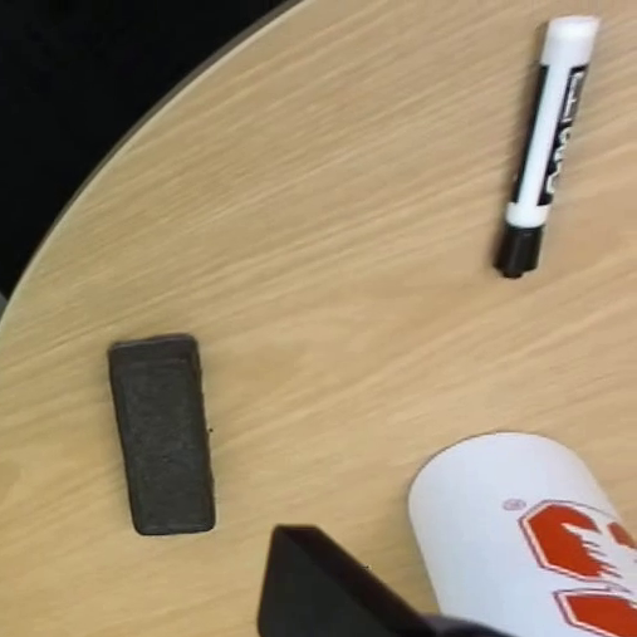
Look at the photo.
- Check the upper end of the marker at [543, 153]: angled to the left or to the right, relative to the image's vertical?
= Right.
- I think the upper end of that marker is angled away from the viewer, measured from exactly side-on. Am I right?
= No.
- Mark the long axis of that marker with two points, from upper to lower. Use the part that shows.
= [579, 16] and [510, 278]
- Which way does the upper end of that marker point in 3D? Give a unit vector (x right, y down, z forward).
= (0.10, -0.91, -0.40)
